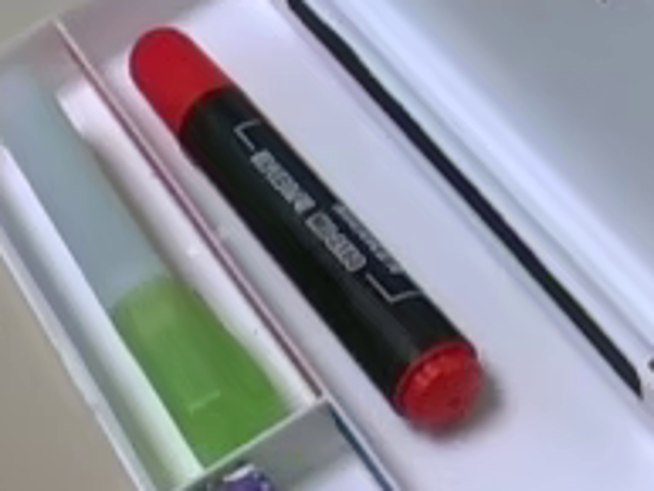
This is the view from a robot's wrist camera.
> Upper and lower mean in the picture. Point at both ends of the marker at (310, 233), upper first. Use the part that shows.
(144, 38) and (467, 416)
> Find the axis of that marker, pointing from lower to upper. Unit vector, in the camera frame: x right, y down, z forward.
[-0.51, -0.57, 0.64]
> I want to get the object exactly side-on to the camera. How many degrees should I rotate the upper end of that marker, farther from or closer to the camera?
Turn it closer to the camera by 42 degrees
